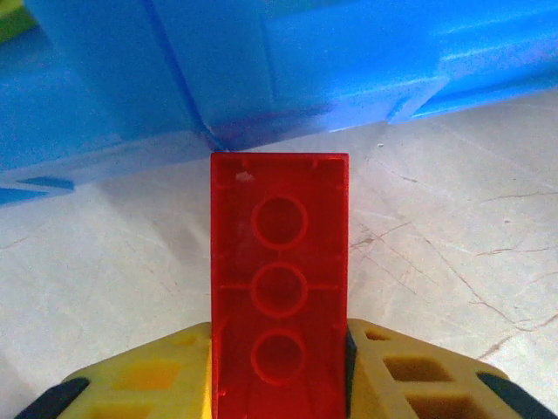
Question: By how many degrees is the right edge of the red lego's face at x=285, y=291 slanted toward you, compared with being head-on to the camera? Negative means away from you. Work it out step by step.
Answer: Normal (right, down, forward): [-0.03, -0.01, -1.00]
Result: 0

